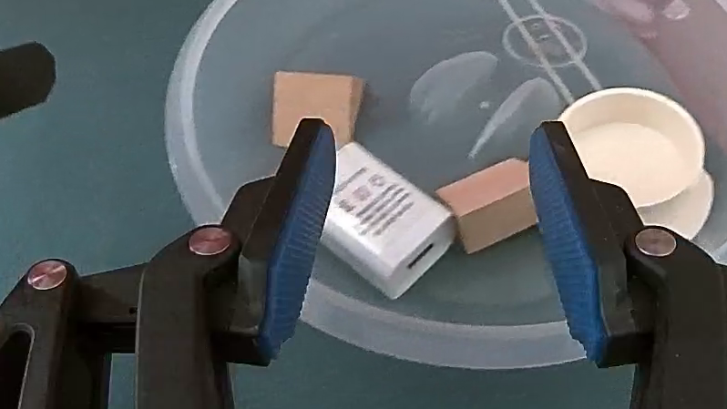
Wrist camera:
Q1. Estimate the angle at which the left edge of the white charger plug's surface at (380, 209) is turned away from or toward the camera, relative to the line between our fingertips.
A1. 1 degree away from the camera

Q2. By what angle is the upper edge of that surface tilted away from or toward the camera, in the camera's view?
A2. 32 degrees away from the camera

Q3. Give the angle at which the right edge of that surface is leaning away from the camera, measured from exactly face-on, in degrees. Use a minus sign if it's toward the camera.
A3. -5

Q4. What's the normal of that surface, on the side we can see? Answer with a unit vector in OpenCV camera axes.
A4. (-0.09, -0.54, -0.83)

